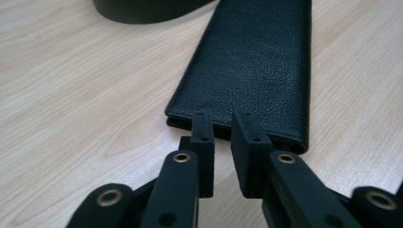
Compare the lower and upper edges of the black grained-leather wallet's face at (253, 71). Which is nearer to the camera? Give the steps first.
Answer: Normal (right, down, forward): x=-0.08, y=-0.56, z=-0.83
Result: lower
